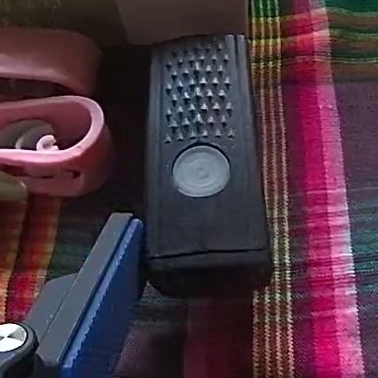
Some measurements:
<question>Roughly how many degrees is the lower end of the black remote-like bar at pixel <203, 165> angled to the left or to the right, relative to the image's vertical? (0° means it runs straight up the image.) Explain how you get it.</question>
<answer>Ends: lower <210, 295>; upper <200, 35>
Result: 2° right</answer>
